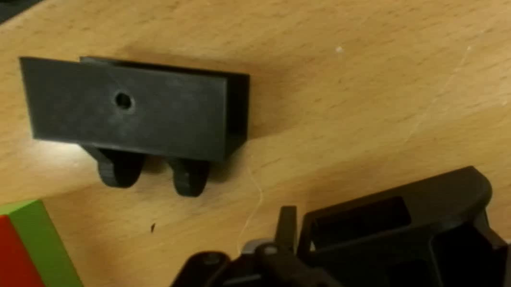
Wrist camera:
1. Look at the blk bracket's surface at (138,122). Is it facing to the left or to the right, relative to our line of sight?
Left
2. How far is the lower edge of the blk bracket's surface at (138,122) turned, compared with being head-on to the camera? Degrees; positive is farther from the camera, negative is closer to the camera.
16
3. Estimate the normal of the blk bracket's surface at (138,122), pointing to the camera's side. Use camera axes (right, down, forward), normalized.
(-0.20, 0.28, -0.94)
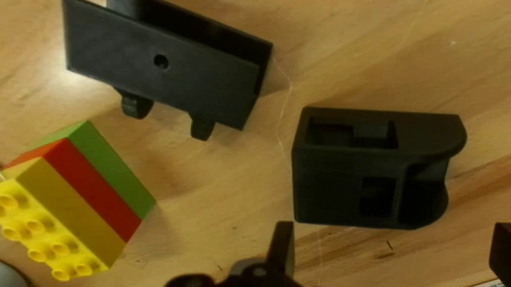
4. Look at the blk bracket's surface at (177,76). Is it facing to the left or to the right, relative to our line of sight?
Left
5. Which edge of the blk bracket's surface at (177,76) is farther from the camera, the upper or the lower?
Lower
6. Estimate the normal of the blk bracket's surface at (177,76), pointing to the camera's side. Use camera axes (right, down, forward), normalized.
(-0.18, 0.50, -0.84)
